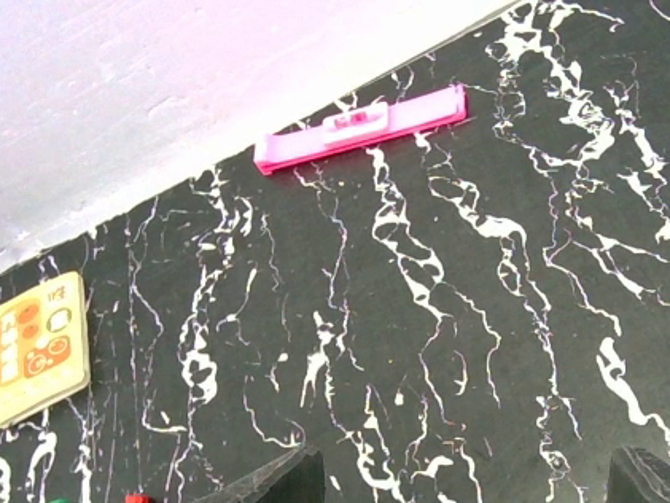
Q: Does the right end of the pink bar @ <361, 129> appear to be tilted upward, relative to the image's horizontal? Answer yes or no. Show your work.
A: Ends: right <467, 101>; left <253, 158>
Result: Yes.
